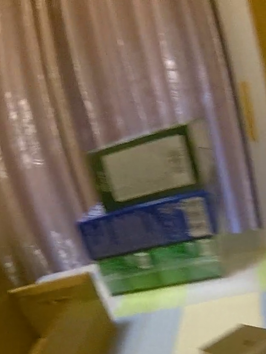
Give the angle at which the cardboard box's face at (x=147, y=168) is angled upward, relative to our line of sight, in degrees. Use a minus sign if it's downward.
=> -14
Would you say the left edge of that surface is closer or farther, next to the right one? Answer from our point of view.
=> Farther.
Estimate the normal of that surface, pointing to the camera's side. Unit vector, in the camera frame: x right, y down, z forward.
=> (-0.28, 0.25, -0.93)
